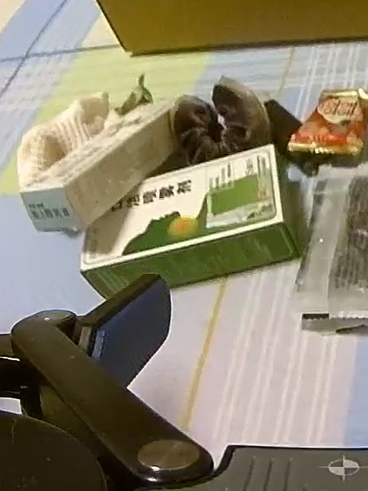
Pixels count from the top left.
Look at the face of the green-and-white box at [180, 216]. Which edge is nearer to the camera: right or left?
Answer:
Right.
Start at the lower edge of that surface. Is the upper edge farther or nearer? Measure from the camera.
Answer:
Farther.
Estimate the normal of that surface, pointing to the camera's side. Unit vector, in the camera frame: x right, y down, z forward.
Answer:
(-0.39, -0.54, -0.74)
